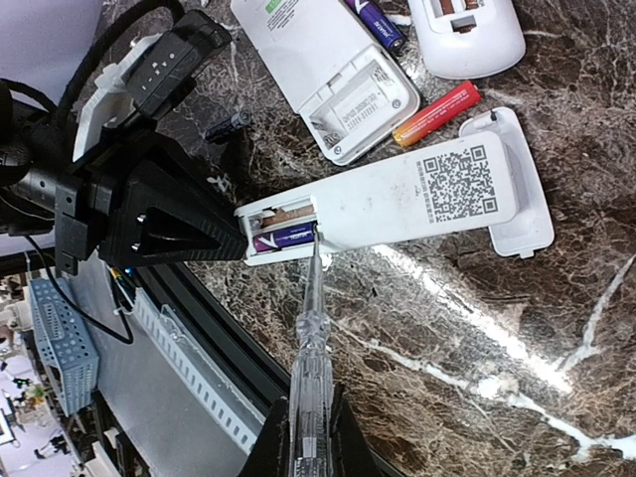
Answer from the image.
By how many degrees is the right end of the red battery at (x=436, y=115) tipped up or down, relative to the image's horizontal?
34° up
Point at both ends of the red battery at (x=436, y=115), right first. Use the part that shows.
(x=476, y=88) and (x=397, y=142)
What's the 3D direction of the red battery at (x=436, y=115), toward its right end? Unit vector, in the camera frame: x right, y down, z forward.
x=0.69, y=-0.43, z=-0.58
